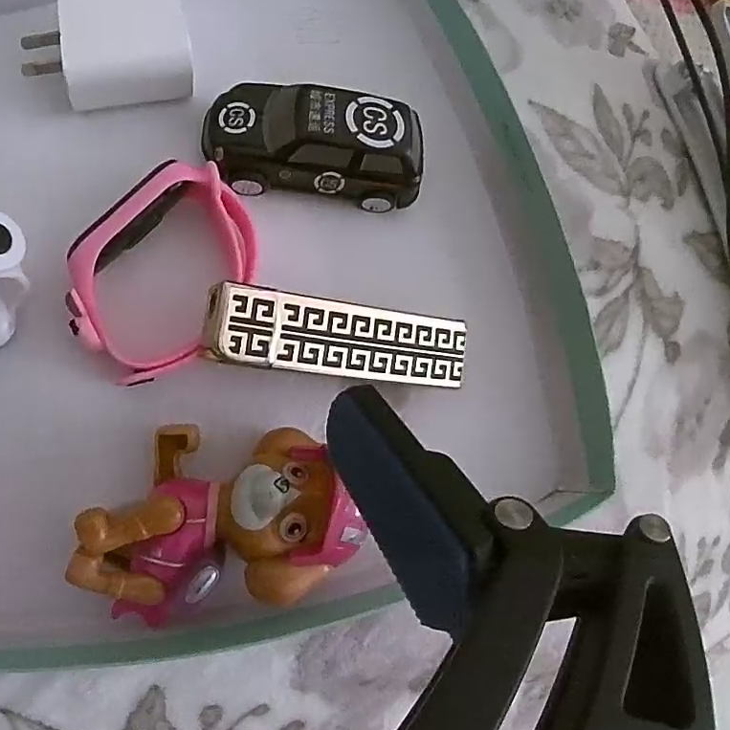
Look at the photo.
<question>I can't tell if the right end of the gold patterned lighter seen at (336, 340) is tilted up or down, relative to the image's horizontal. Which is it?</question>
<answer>down</answer>
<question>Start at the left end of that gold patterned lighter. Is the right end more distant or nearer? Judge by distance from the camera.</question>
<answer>more distant</answer>
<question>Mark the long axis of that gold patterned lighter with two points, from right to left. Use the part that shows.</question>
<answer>(465, 362) and (206, 316)</answer>
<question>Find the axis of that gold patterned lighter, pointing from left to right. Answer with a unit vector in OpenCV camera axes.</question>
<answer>[0.86, 0.15, 0.49]</answer>
